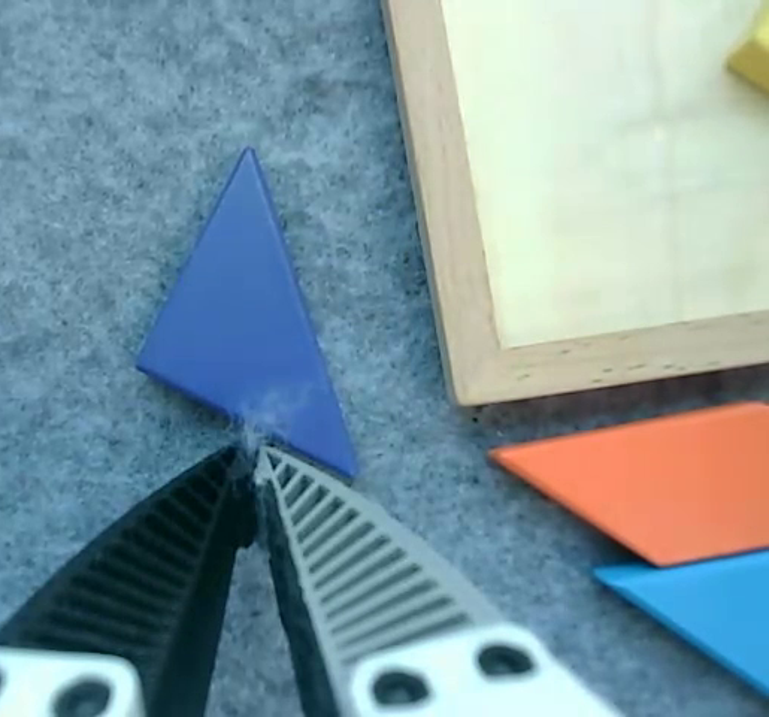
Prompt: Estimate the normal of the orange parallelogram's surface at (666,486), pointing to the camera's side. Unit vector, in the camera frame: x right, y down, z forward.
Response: x=0.03, y=-0.08, z=-1.00

